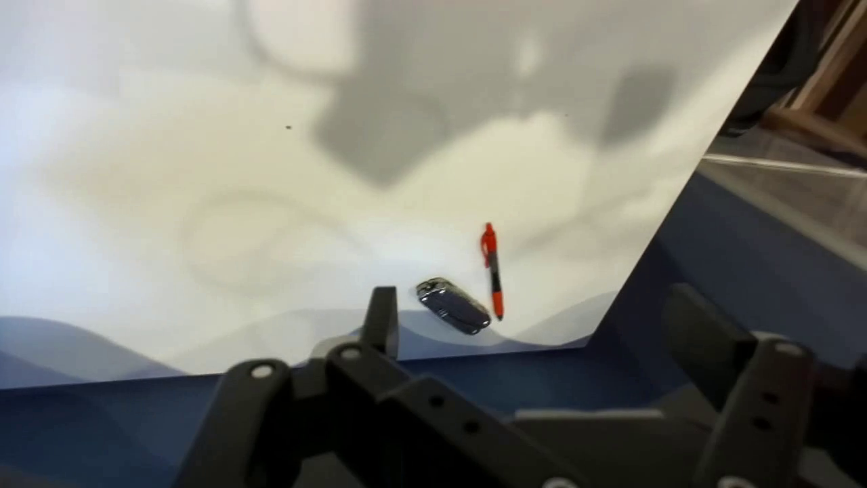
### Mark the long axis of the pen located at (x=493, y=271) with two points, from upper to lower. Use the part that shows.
(x=485, y=223) and (x=501, y=320)

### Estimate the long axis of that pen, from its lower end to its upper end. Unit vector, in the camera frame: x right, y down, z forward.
(-0.19, -0.75, -0.63)

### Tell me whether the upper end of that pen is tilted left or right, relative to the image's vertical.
Left.

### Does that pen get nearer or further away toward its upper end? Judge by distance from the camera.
Nearer.

